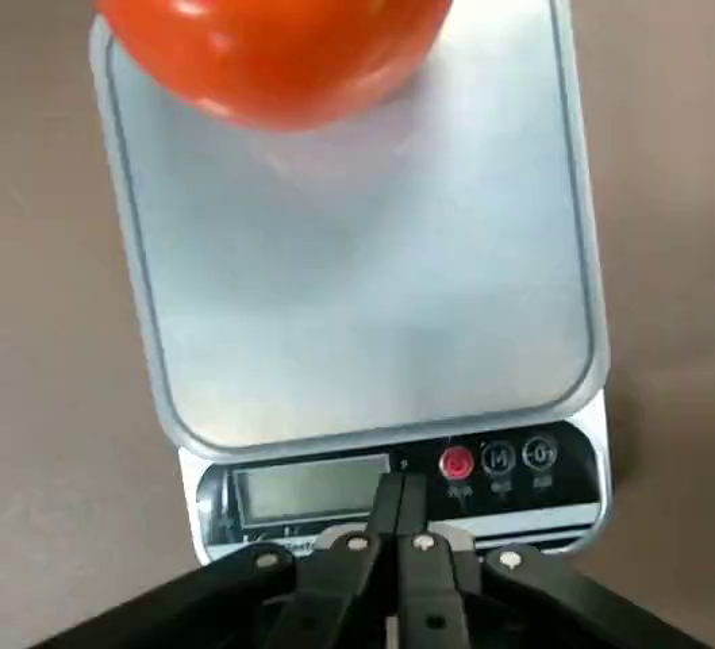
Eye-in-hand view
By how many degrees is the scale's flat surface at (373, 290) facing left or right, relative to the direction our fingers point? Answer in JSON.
{"direction": "right", "degrees": 2}
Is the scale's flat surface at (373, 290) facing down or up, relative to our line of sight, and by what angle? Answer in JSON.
{"direction": "none", "degrees": 0}
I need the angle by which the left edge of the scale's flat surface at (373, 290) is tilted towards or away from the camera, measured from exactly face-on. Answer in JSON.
{"direction": "away", "degrees": 6}
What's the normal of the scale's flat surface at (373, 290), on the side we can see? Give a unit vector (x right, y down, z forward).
(-0.13, 0.06, -0.99)
